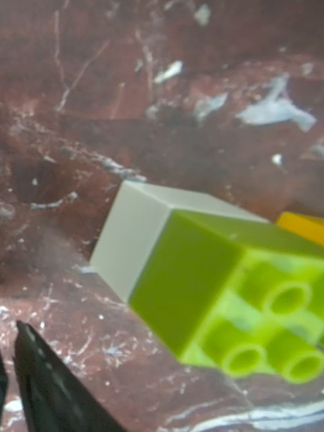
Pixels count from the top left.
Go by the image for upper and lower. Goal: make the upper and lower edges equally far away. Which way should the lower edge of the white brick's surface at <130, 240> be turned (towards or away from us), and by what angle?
turn it 6 degrees away from us
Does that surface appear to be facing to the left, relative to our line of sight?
yes
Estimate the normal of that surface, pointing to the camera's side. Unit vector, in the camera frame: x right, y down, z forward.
x=-0.68, y=-0.10, z=-0.73
